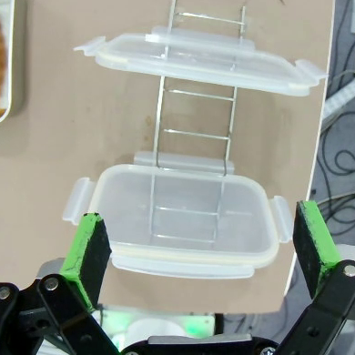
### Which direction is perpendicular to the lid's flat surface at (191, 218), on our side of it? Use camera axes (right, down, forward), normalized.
x=0.13, y=-0.83, z=-0.55

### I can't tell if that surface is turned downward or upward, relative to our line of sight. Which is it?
up

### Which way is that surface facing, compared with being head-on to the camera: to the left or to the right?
right

